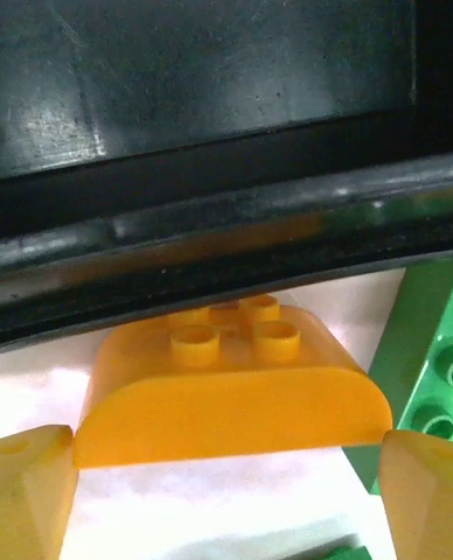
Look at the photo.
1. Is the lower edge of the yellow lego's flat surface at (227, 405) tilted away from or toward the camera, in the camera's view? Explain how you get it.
Normal (right, down, forward): (0.13, 0.28, -0.95)
Result: Away from the camera.
